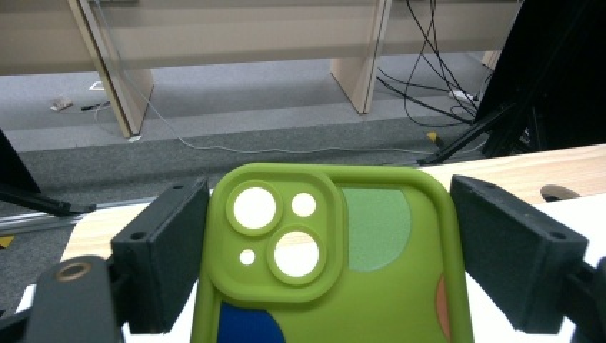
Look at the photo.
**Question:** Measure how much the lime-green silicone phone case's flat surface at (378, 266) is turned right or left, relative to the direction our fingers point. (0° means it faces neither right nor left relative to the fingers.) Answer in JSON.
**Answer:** {"direction": "right", "degrees": 1}

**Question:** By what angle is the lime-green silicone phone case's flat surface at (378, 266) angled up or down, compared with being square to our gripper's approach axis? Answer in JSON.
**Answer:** {"direction": "up", "degrees": 29}

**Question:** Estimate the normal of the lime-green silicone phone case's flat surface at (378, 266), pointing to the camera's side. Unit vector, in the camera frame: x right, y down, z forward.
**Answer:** (0.02, -0.21, -0.98)

